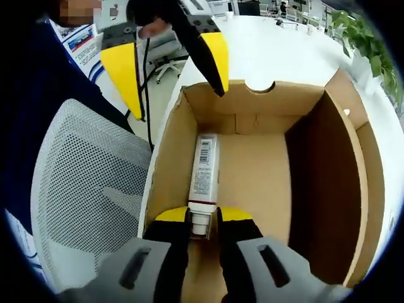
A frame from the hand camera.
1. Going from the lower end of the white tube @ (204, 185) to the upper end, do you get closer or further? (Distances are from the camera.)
further
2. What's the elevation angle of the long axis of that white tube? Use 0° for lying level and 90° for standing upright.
3°
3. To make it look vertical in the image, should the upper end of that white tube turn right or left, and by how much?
turn it left by 6°
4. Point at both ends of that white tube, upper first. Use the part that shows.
(209, 133) and (198, 236)
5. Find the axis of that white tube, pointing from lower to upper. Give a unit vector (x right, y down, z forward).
(0.10, -0.93, 0.36)
